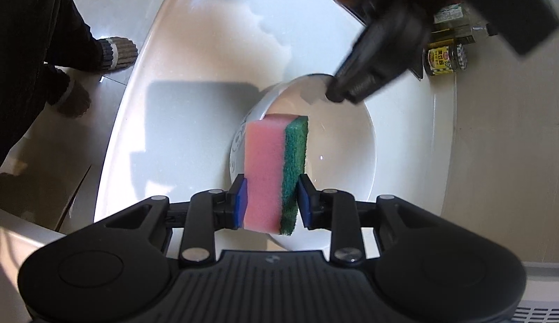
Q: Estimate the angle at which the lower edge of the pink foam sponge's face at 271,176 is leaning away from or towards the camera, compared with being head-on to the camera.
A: 15 deg away from the camera
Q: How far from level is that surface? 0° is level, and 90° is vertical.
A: 43 deg
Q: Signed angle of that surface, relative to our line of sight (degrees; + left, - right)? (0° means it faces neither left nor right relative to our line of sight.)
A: 10
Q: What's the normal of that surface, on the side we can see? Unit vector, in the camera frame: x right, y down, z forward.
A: [-0.13, 0.21, -0.97]
